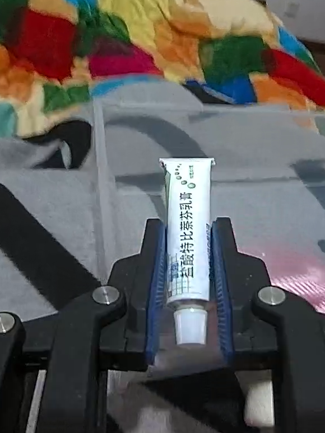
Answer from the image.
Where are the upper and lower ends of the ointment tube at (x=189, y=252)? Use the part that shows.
(x=190, y=158) and (x=189, y=345)
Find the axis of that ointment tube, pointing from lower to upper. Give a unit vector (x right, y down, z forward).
x=0.05, y=-0.91, z=0.40
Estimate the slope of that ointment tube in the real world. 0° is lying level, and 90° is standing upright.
13°
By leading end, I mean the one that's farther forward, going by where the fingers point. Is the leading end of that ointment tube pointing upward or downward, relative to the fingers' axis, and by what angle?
up by 39°
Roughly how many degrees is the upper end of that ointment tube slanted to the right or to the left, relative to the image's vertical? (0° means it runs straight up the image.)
0°
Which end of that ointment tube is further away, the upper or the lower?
upper
